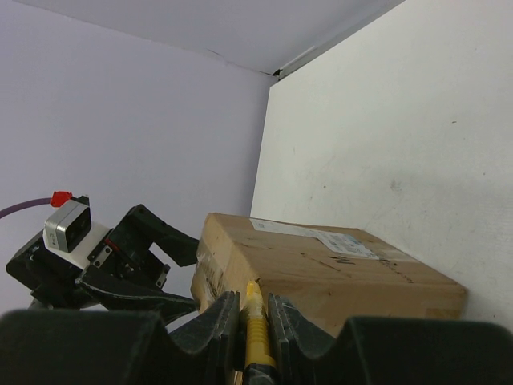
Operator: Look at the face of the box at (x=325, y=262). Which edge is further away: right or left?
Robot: right
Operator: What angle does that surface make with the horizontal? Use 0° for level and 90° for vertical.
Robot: 88 degrees
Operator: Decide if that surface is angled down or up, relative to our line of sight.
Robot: up
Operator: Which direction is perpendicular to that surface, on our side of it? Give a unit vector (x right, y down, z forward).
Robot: (0.20, -0.97, -0.16)
